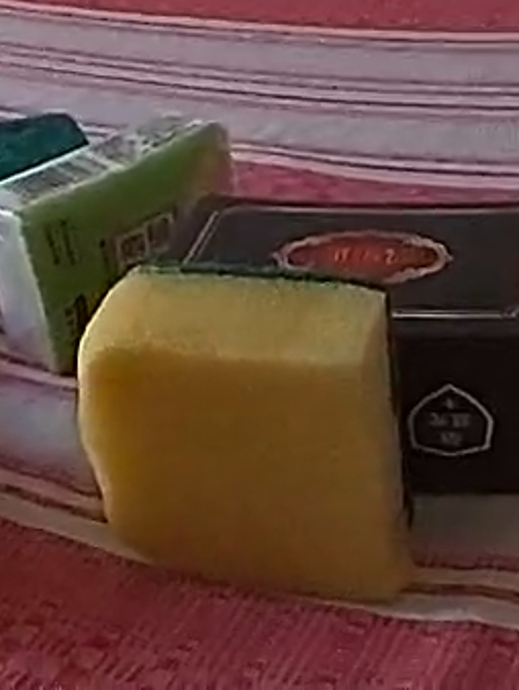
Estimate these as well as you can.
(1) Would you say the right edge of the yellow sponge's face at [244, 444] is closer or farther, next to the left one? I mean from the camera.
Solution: closer
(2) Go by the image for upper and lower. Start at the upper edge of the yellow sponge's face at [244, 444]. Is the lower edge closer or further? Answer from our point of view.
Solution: further
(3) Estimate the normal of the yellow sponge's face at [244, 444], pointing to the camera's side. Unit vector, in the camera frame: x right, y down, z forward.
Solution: x=-0.26, y=0.58, z=-0.77
